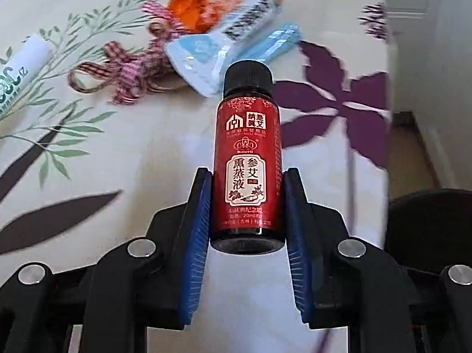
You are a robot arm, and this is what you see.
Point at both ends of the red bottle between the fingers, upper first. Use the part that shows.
column 247, row 60 and column 249, row 254

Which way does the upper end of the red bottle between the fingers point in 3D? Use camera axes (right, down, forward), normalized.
[0.01, -0.90, 0.43]

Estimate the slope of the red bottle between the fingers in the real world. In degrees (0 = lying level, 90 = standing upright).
12°

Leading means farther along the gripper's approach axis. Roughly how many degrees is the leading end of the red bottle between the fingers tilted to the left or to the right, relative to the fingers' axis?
To the left by 1°

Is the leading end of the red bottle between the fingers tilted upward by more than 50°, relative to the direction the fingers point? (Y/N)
N

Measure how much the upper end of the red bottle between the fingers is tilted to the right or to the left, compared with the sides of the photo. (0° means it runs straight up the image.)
To the left by 1°

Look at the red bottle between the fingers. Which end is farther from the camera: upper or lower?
The upper end

